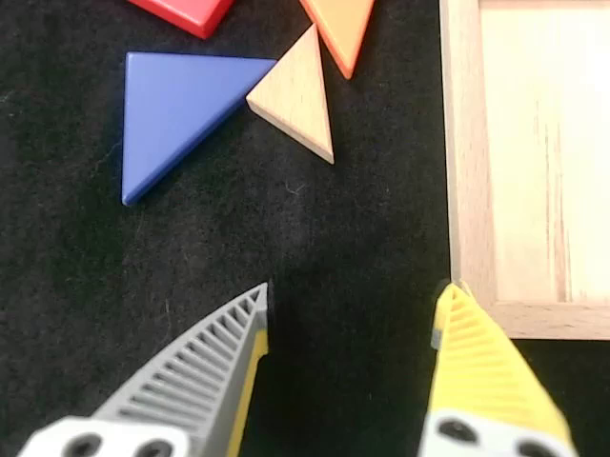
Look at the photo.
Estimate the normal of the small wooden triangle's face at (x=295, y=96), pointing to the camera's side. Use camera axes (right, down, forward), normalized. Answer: [0.05, -0.09, -0.99]
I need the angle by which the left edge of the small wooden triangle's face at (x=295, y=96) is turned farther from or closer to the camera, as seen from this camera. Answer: 2 degrees closer
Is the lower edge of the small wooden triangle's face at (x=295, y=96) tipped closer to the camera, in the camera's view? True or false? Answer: True
